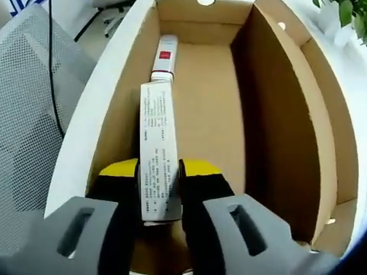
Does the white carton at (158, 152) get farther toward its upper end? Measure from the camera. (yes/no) Yes.
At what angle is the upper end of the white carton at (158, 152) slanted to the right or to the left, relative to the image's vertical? Left by 2 degrees.
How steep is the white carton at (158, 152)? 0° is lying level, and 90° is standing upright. 3 degrees.
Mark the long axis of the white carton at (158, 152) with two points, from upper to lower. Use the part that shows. (156, 82) and (160, 221)
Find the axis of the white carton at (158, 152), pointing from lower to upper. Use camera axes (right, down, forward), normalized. (-0.10, -0.92, 0.38)
